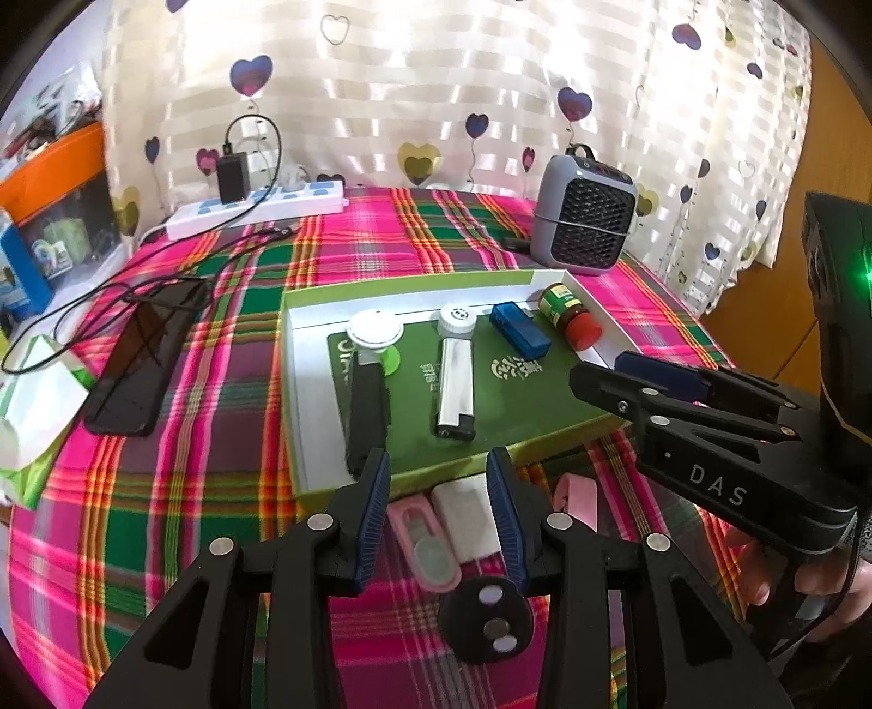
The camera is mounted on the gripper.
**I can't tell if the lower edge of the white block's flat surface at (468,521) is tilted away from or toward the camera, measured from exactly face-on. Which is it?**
Toward

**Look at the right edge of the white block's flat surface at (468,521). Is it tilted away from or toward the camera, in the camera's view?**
Away

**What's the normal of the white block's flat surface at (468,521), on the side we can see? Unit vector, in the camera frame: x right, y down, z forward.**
[0.12, -0.66, -0.74]

